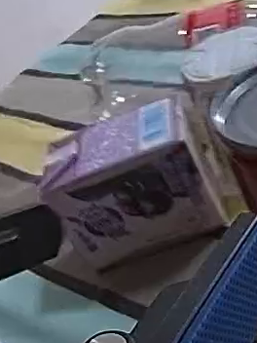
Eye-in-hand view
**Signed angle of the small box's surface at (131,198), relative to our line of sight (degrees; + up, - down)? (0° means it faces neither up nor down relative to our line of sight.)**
-40

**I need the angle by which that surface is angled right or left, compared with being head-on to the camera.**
left by 1 degree

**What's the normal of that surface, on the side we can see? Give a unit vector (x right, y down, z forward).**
(-0.03, 0.61, -0.79)

